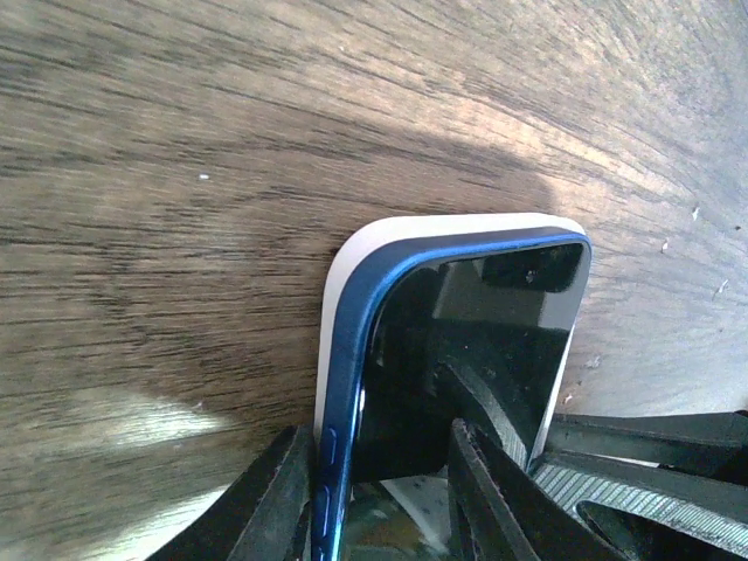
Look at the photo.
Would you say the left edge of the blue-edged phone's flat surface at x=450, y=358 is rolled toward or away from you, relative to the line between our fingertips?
toward me
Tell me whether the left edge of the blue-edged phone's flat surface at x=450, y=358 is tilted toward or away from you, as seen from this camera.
toward me
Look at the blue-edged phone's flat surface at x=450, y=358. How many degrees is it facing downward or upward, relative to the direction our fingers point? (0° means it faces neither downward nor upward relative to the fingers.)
upward by 1 deg
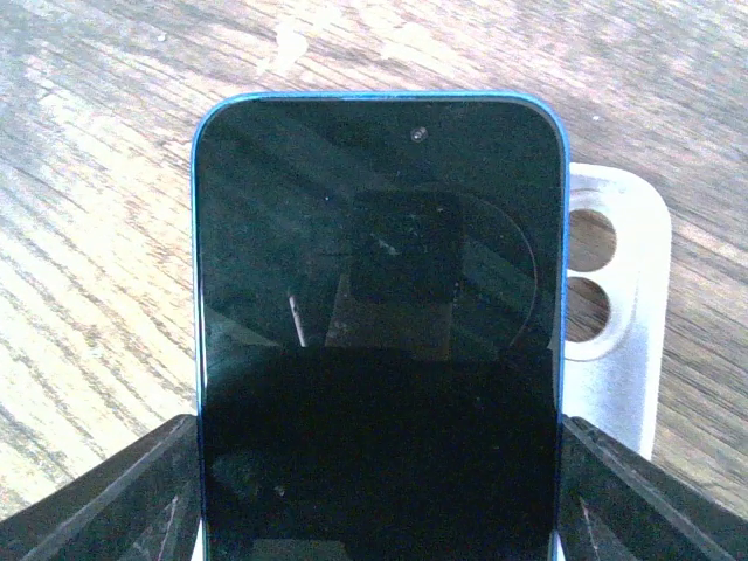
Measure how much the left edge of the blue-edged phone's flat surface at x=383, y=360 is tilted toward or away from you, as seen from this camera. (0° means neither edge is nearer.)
away from me by 2 deg
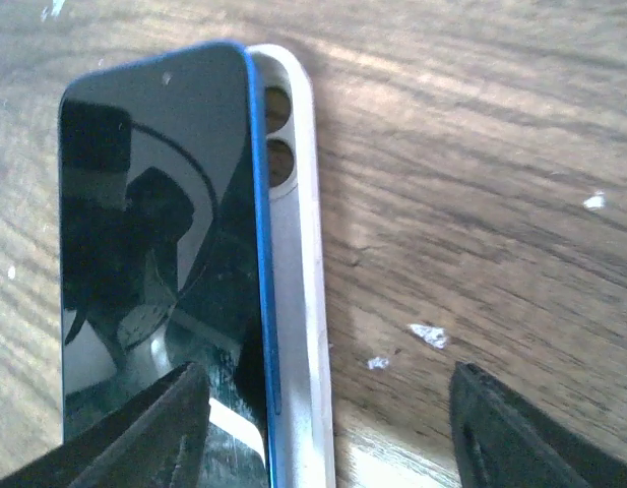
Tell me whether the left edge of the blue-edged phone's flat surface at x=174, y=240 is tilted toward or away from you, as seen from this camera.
away from me
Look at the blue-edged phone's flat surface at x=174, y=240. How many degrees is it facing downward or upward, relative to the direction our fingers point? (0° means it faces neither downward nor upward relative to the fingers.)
upward by 28 deg
